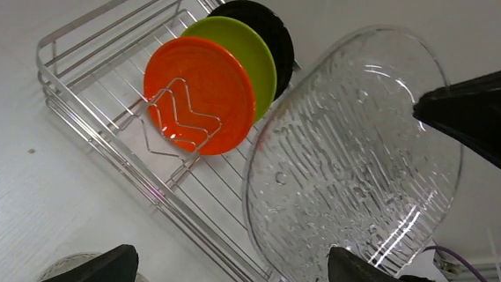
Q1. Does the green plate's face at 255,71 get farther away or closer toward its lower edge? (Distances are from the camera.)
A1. farther away

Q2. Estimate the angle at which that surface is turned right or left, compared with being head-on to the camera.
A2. left by 17 deg

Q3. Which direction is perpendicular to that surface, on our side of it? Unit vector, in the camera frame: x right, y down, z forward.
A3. [-0.29, 0.36, -0.89]

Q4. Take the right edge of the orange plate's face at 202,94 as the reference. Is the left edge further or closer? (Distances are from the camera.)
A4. further

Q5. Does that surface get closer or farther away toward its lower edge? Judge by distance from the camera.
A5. farther away

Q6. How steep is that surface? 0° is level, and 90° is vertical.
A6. 68 deg

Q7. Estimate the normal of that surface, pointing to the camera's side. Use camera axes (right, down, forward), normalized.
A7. [-0.27, 0.36, -0.89]

